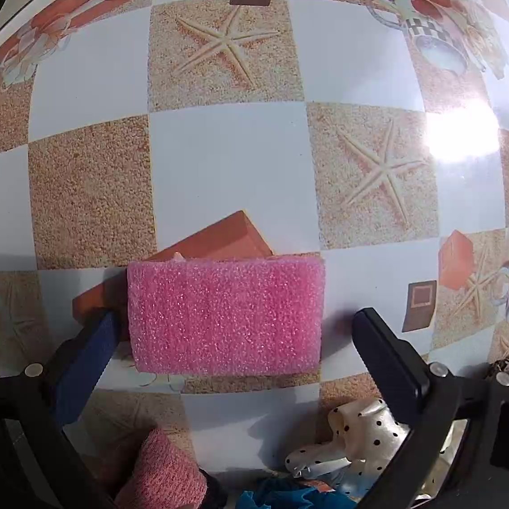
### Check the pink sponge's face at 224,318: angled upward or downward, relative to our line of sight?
downward

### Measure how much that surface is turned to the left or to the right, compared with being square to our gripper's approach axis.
2 deg to the left

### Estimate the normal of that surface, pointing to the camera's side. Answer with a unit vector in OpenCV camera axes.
(0.05, 0.11, -0.99)

